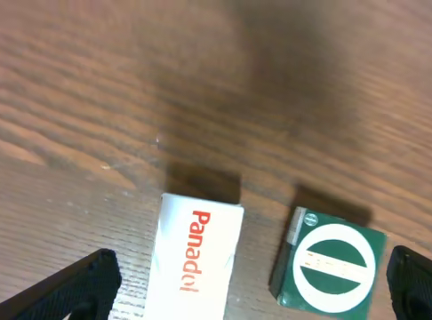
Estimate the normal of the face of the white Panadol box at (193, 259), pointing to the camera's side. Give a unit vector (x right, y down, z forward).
[0.06, -0.12, -0.99]
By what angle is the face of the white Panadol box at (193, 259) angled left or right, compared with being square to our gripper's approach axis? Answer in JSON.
{"direction": "right", "degrees": 11}
